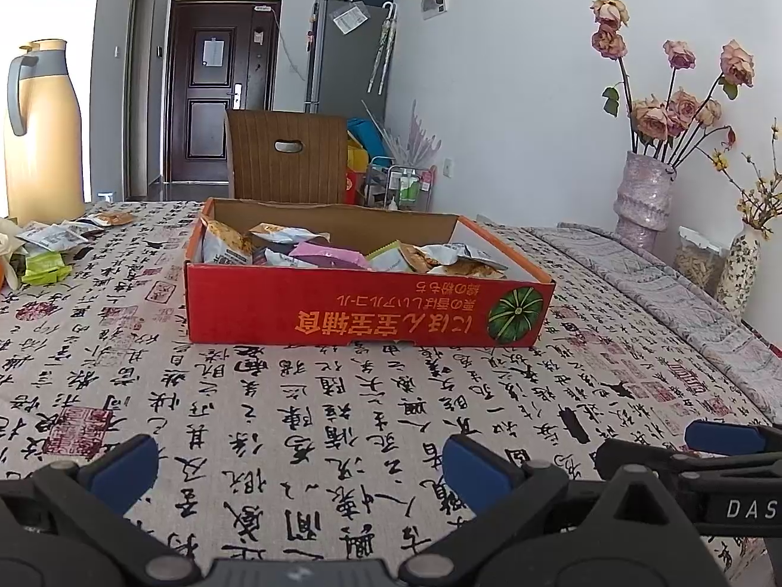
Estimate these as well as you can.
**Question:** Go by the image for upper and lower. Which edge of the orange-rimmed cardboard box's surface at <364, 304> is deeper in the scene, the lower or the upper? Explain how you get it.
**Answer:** Normal (right, down, forward): [0.27, 0.47, -0.84]
Result: lower

